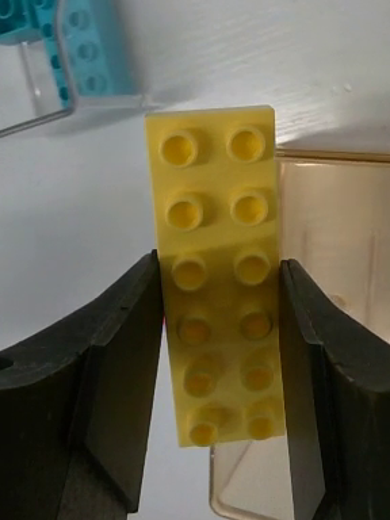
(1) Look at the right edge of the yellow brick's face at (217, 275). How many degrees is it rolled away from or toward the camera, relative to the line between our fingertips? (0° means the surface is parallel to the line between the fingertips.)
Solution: 4° away from the camera
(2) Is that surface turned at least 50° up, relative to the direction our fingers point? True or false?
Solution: false
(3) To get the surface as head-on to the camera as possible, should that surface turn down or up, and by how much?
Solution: turn it 20° up
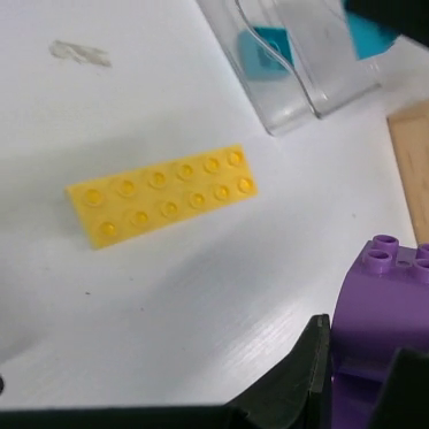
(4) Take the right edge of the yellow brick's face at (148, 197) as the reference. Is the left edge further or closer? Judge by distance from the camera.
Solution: closer
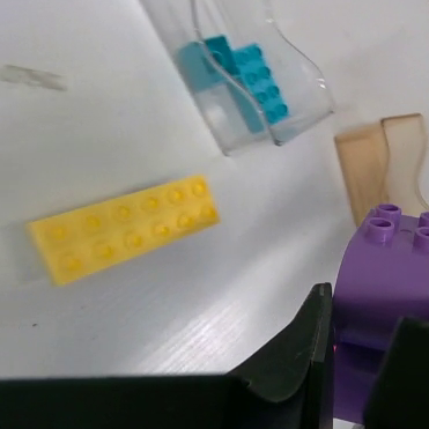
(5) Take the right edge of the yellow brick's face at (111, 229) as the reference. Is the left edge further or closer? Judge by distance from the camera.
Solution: closer
